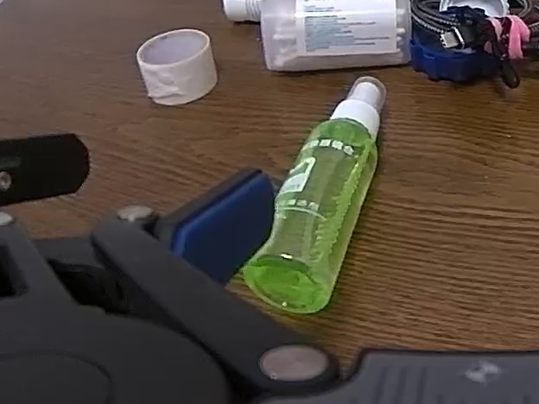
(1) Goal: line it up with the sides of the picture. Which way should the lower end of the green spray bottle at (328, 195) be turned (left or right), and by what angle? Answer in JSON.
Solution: {"turn": "right", "degrees": 20}
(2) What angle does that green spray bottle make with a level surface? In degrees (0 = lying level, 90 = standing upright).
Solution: 1°
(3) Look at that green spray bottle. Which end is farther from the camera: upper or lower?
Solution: Upper
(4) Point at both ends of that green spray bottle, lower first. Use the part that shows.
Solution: (287, 313) and (372, 76)
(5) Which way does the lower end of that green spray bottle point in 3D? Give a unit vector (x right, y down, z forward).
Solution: x=-0.32, y=0.67, z=-0.67
